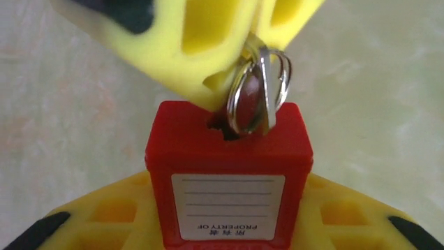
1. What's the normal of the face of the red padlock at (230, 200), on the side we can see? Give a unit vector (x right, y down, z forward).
[-0.01, 0.60, -0.80]
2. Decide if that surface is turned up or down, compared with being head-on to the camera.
Down.
